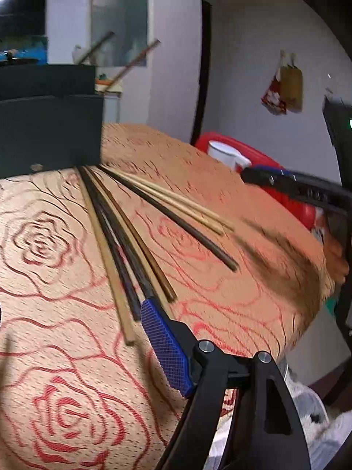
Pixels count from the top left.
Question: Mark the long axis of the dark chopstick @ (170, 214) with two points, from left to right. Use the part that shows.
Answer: (97, 166) and (237, 269)

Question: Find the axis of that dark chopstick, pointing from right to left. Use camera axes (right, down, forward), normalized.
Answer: [-0.73, -0.56, 0.39]

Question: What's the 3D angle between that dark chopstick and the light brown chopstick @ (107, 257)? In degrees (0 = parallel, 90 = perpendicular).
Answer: 21°.

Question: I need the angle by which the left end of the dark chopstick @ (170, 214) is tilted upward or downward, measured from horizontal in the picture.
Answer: 36° upward.

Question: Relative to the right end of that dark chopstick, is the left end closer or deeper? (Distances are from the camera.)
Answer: Deeper.

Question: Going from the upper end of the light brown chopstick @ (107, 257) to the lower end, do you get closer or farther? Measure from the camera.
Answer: Closer.

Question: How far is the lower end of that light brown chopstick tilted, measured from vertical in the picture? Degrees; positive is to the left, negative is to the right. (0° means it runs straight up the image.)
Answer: -18

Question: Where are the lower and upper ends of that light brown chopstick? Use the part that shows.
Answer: (133, 344) and (77, 171)

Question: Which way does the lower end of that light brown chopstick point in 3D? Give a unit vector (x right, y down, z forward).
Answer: [0.45, 0.64, -0.62]

